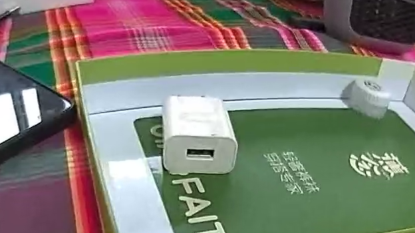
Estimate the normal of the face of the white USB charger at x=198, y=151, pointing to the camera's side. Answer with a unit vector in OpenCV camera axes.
[0.12, 0.36, -0.92]
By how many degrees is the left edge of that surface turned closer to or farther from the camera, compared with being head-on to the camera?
Closer to the camera by 6 degrees.
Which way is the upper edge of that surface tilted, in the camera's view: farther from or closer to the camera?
Closer to the camera.
